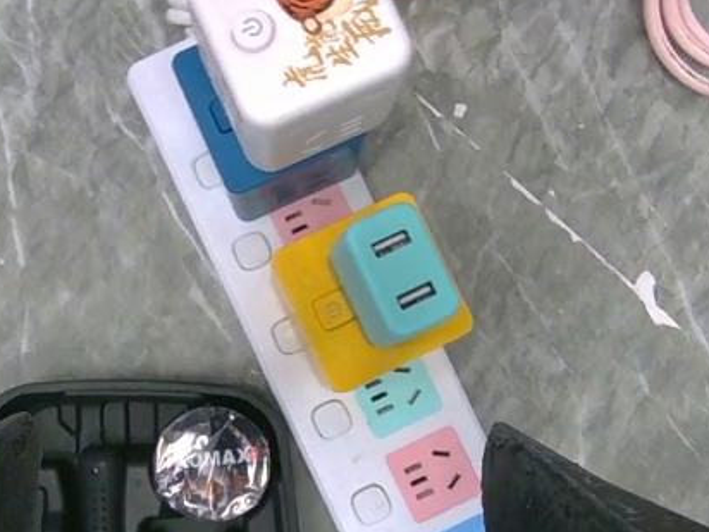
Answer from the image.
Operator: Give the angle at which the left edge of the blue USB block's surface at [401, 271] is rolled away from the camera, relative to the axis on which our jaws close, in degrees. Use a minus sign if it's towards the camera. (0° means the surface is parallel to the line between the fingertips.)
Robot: -1
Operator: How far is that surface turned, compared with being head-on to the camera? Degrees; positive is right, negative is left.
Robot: 9
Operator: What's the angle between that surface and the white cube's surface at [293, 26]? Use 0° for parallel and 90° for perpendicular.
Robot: 6 degrees
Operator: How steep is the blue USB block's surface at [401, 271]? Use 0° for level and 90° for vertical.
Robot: 6 degrees
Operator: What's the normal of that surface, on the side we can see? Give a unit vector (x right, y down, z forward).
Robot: x=0.10, y=-0.03, z=-0.99
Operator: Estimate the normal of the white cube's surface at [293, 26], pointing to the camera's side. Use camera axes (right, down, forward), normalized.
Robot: x=0.11, y=-0.14, z=-0.98
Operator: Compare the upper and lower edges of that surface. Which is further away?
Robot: the upper edge
